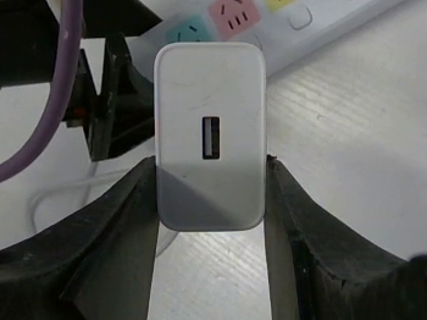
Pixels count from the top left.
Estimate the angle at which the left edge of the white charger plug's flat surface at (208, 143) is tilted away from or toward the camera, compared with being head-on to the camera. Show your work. Normal (right, down, forward): (0.01, 0.23, -0.97)
Result: 0 deg
